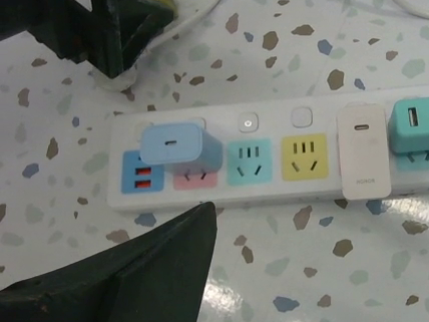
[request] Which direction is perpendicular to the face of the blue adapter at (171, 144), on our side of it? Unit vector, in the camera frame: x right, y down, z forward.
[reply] (-0.34, -0.23, -0.91)
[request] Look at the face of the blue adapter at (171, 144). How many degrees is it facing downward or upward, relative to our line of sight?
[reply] Upward by 17 deg
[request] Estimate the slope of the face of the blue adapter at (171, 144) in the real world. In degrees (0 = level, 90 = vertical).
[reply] 1 deg
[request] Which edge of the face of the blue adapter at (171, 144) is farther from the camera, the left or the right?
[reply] The left edge
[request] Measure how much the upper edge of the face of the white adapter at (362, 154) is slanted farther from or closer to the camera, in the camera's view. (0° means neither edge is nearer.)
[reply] Farther from the camera by 7 deg
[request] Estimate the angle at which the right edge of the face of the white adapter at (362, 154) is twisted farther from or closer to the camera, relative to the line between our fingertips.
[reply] Closer to the camera by 4 deg
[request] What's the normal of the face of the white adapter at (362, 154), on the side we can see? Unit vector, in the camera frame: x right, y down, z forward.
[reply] (-0.35, -0.11, -0.93)
